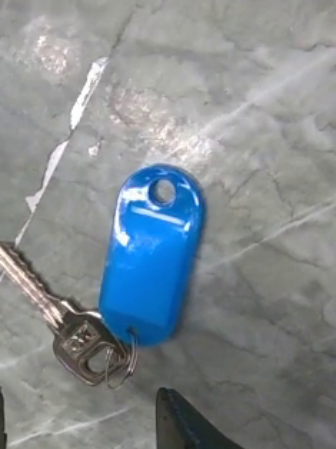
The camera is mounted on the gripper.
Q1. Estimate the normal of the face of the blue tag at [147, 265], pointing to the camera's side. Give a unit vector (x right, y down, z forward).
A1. [-0.27, 0.20, -0.94]

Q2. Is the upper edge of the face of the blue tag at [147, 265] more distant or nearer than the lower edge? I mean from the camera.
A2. nearer

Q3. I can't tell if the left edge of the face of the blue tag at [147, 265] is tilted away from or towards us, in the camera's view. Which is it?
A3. away

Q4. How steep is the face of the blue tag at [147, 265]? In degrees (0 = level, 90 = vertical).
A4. 6 deg

